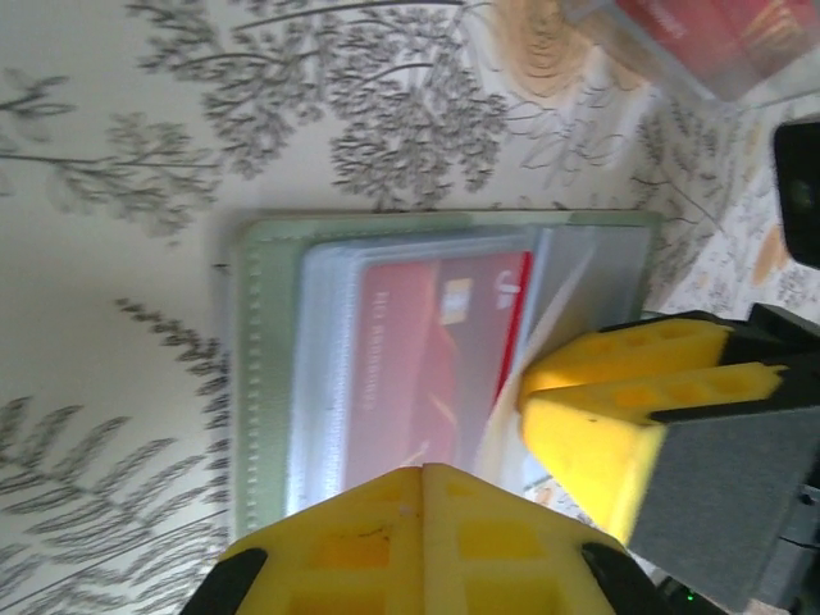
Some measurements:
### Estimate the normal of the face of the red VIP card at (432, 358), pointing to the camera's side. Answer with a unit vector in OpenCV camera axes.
(0.61, 0.30, -0.73)

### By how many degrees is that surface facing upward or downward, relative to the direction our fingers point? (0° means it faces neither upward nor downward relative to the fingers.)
3° up

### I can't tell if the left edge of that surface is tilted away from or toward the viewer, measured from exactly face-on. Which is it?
toward

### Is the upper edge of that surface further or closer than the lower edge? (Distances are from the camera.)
closer

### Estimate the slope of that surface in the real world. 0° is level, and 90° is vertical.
2°

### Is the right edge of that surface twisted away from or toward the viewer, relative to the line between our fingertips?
away

